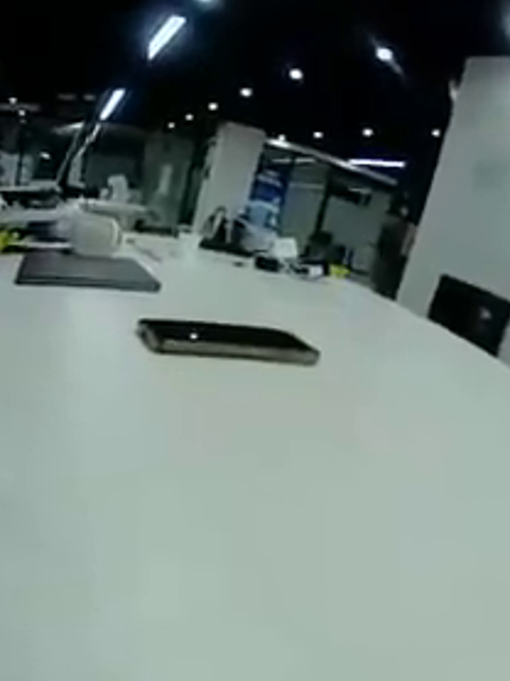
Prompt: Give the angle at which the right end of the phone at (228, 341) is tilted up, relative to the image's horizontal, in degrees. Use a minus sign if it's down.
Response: -5

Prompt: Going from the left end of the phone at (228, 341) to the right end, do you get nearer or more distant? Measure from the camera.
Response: more distant

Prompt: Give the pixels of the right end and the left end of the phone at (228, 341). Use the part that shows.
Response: (318, 351) and (138, 335)

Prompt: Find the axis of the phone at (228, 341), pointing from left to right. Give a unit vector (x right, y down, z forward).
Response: (0.89, 0.10, 0.44)

